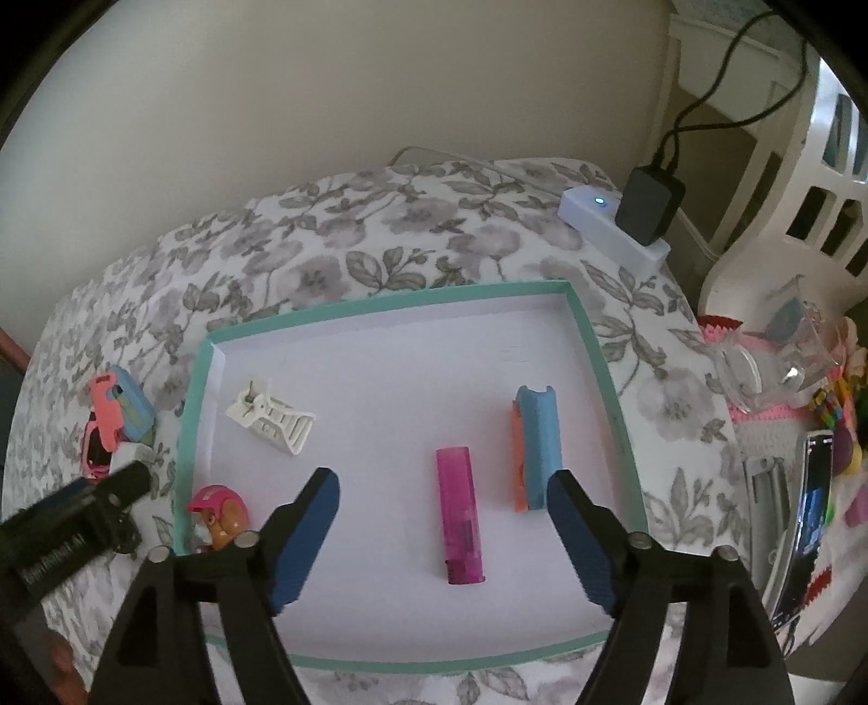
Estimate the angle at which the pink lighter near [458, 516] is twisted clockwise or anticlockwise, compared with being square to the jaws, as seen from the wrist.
anticlockwise by 8°
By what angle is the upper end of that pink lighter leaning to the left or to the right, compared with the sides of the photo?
to the left by 7°
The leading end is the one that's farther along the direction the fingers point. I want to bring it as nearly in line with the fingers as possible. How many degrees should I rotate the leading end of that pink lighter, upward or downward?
turn it downward by 48°
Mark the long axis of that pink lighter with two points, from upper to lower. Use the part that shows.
[449, 447] and [466, 584]
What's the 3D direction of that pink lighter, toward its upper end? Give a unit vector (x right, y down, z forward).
x=-0.10, y=-0.84, z=0.53
